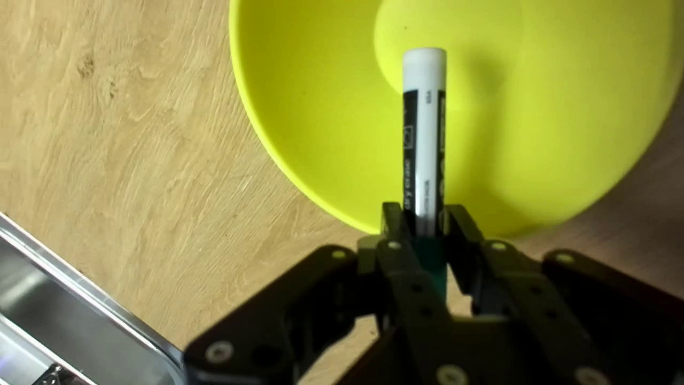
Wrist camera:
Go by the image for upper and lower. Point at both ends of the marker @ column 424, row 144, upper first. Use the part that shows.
column 425, row 47 and column 423, row 236
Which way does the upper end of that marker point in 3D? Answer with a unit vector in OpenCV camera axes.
x=-0.01, y=-1.00, z=-0.09
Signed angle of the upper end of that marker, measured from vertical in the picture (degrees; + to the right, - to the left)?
1
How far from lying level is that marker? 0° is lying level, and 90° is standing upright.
28 degrees
